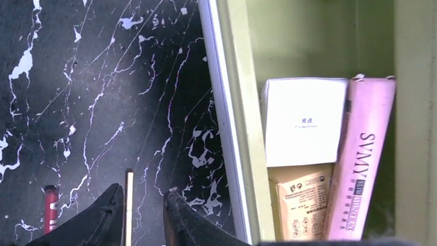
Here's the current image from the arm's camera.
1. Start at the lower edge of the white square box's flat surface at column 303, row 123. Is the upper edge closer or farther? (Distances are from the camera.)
closer
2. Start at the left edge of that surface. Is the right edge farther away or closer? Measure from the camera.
farther away
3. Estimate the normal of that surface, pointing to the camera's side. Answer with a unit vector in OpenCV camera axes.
x=0.38, y=0.10, z=-0.92
